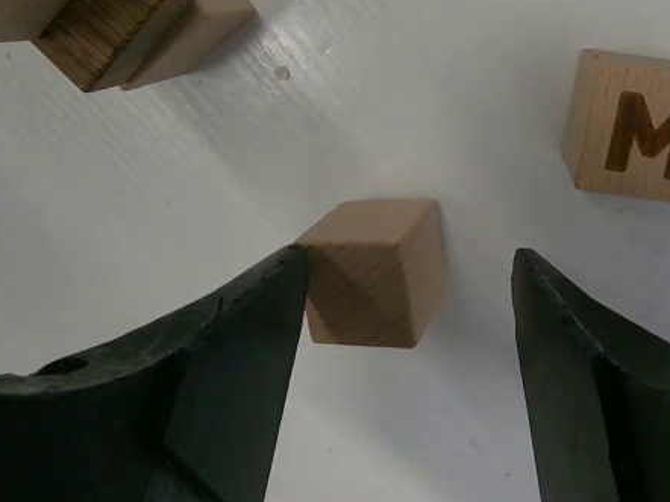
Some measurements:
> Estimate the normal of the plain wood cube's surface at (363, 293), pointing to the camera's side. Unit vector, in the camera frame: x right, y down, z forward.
[-0.31, 0.42, -0.86]
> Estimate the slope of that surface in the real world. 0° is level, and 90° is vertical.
4°
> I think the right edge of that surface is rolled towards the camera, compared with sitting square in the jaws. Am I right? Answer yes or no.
yes
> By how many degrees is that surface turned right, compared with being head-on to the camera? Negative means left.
-17
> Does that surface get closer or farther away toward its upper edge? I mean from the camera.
closer
